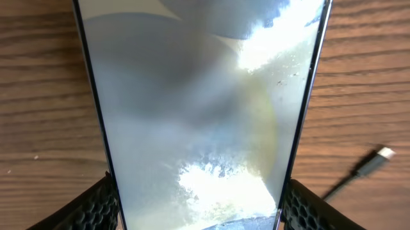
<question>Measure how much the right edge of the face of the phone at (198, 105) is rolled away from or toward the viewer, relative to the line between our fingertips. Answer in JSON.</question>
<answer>{"direction": "none", "degrees": 0}</answer>
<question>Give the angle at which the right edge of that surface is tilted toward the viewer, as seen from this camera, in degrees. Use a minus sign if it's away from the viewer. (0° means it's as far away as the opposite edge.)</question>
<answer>2</answer>
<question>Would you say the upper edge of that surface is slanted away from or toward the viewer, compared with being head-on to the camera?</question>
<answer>toward</answer>
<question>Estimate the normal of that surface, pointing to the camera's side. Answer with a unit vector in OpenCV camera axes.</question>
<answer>(-0.01, 0.40, -0.91)</answer>
